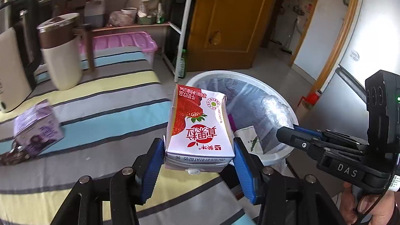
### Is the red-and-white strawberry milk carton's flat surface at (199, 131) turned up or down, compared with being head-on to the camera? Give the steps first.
Normal (right, down, forward): [0.22, -0.66, -0.72]
Result: Up

